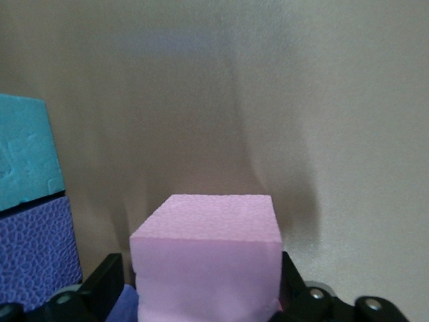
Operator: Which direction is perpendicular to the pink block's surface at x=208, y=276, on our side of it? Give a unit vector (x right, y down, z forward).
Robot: [-0.12, 0.17, -0.98]
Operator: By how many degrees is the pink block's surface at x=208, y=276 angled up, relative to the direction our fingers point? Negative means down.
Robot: -3
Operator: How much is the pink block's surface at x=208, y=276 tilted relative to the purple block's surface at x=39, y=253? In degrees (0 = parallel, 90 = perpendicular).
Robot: 88 degrees
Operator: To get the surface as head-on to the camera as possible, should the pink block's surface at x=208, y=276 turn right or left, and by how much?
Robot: turn it right by 9 degrees
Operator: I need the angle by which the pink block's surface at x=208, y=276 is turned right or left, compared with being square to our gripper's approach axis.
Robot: left by 7 degrees
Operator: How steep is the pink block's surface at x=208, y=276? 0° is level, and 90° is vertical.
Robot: 3 degrees
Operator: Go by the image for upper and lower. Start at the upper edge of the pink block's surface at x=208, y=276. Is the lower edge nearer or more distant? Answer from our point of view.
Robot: more distant
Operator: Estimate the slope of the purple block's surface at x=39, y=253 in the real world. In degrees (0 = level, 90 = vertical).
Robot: 88 degrees
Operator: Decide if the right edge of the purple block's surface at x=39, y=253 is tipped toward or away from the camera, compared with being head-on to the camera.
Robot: away
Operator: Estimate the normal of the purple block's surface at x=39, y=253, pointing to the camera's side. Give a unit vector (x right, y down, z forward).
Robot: [0.98, -0.07, -0.17]
